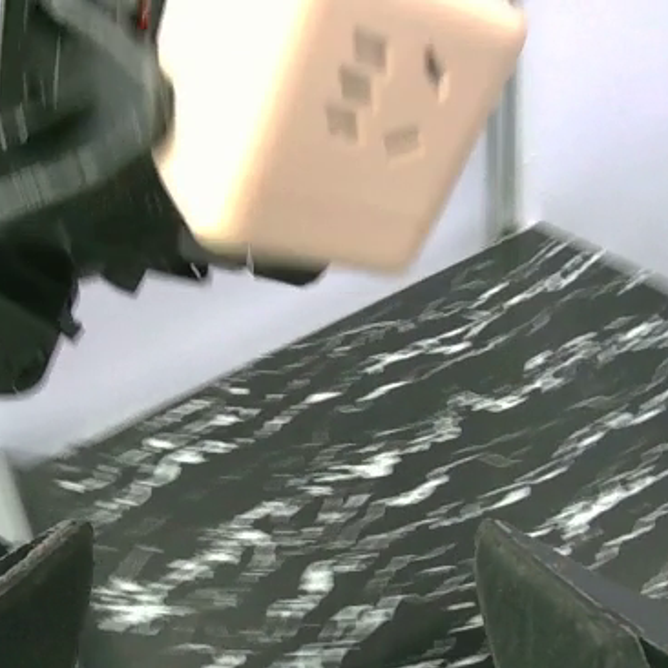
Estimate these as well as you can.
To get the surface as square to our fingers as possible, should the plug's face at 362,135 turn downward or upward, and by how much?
Turn it down by 5 deg.
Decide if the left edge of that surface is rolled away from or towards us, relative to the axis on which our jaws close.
Towards.
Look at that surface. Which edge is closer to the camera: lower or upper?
Upper.
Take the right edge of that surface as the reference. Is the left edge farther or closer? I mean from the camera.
Closer.
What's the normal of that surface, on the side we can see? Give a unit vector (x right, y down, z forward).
(0.35, 0.56, -0.75)
